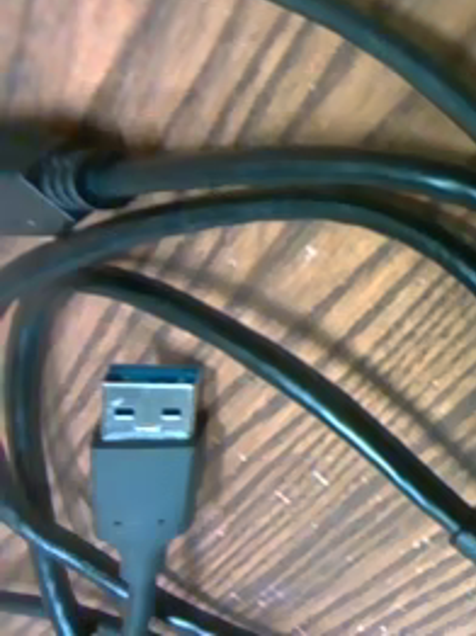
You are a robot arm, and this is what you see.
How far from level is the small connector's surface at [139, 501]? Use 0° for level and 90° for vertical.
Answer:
34°
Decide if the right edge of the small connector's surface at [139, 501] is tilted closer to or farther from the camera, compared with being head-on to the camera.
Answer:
Closer to the camera
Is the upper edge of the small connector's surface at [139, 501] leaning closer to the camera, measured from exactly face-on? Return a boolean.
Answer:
True
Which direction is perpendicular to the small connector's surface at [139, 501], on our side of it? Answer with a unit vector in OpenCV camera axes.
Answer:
[-0.16, 0.67, -0.72]
